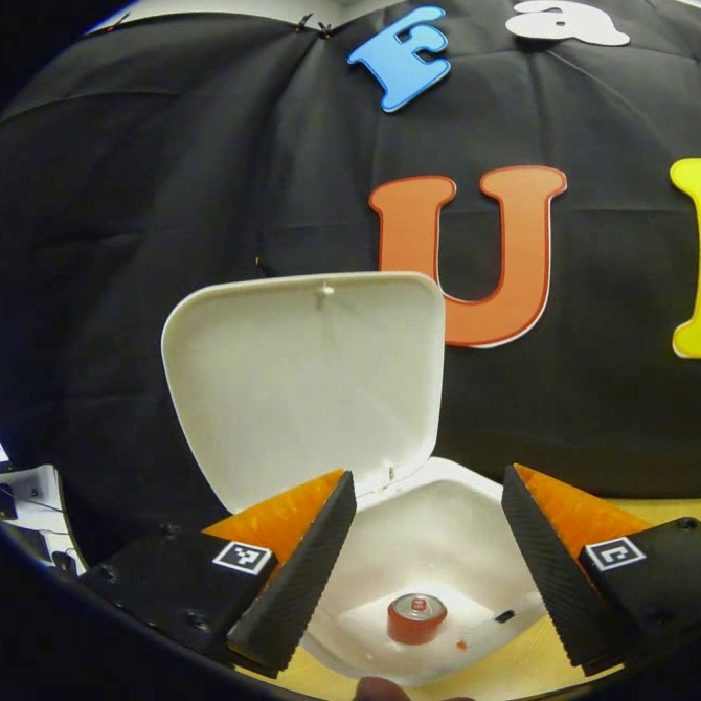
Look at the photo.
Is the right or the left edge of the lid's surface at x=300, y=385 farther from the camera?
The right edge.

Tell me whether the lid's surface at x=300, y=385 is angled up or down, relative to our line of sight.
Down.

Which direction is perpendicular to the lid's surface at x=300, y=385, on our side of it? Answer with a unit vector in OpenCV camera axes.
x=0.51, y=0.25, z=-0.83

